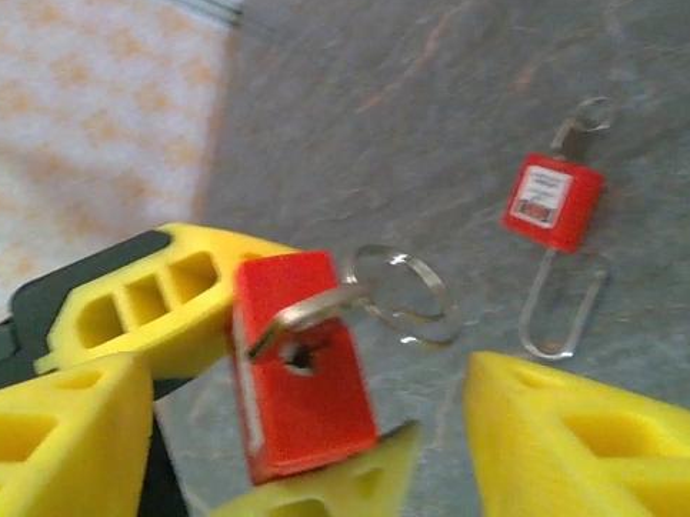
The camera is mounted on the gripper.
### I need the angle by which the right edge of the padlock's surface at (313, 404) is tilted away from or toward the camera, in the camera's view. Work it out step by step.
Normal (right, down, forward): (0.16, -0.21, -0.97)
Result: Away by 6 degrees.

